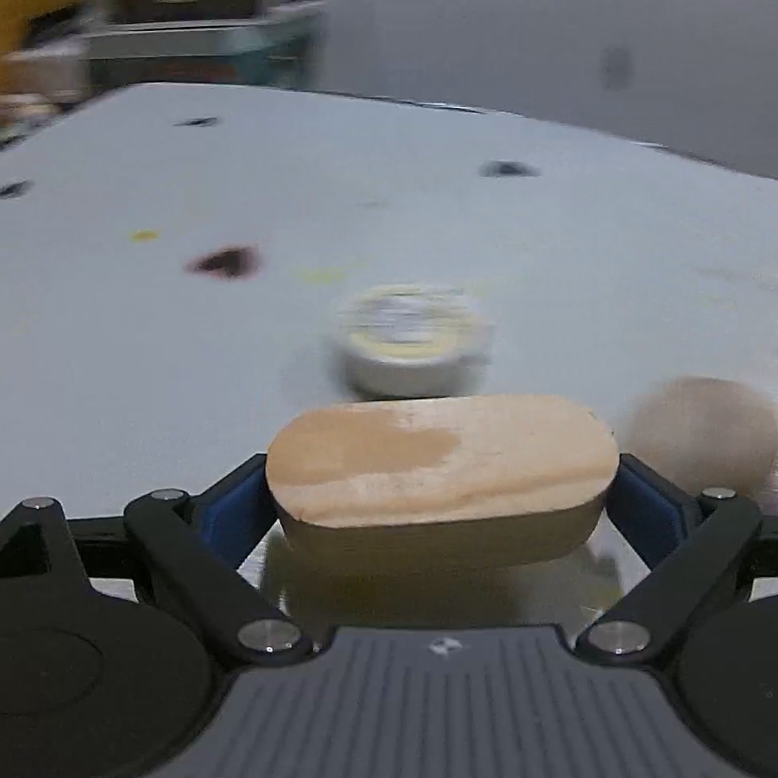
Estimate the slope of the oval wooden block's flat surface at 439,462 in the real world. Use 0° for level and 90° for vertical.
3°
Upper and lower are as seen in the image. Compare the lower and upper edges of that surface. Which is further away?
the upper edge
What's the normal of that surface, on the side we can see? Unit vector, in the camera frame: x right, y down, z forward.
[-0.02, -0.74, -0.67]
